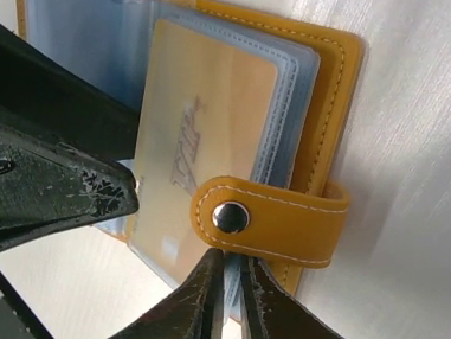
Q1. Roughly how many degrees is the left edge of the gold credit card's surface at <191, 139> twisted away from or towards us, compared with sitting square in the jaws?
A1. Away by 42 deg

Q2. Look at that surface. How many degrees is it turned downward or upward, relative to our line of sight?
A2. Down by 8 deg

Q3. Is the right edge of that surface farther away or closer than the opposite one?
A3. Closer

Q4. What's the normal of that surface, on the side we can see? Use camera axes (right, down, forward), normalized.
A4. (-0.69, 0.14, -0.71)

